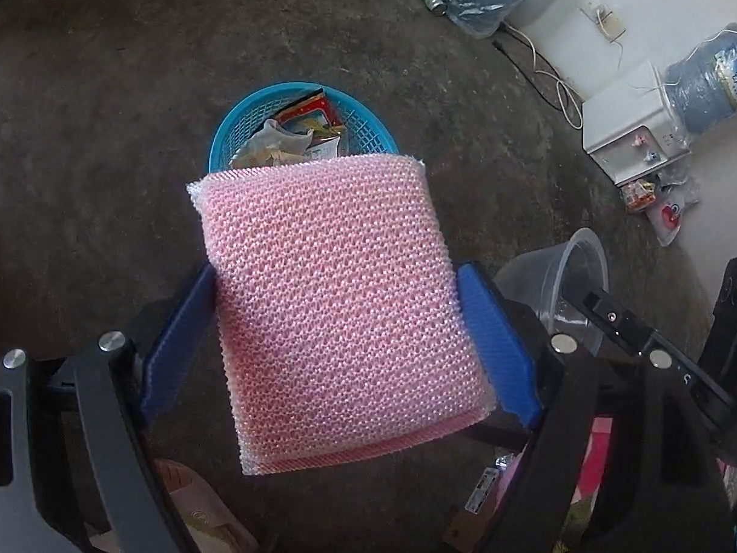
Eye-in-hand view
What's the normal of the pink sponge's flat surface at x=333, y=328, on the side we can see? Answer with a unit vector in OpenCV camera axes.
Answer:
(0.13, -0.18, -0.97)
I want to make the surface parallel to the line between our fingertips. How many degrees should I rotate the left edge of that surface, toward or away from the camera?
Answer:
Turn it away from the camera by 2°
